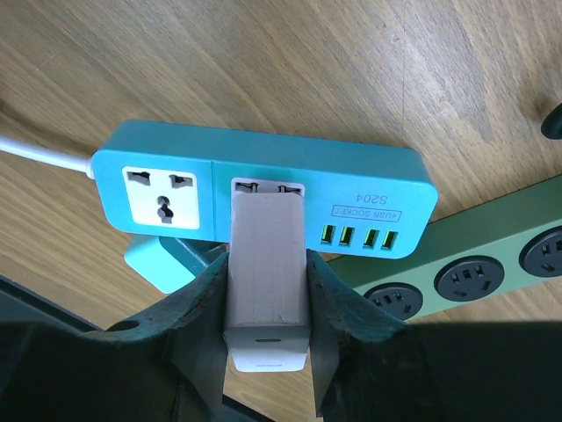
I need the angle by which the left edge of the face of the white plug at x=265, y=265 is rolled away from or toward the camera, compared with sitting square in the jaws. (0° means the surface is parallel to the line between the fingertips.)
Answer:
1 degree toward
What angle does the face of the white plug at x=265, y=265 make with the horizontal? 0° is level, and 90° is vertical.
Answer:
77 degrees
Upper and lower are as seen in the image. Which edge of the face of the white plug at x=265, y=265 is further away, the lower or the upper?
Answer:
Upper
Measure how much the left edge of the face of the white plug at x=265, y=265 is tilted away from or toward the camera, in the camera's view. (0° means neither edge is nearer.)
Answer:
2 degrees away
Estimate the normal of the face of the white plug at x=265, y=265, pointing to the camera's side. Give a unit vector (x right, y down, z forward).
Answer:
x=0.00, y=-0.62, z=-0.78
